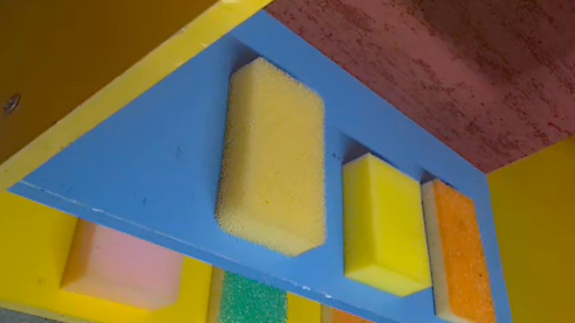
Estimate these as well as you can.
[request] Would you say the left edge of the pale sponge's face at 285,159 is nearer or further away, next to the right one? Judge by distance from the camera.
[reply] nearer
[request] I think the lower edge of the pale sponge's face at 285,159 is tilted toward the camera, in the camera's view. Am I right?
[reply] yes
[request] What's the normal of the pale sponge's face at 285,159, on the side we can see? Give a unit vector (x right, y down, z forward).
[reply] x=0.68, y=-0.35, z=-0.64
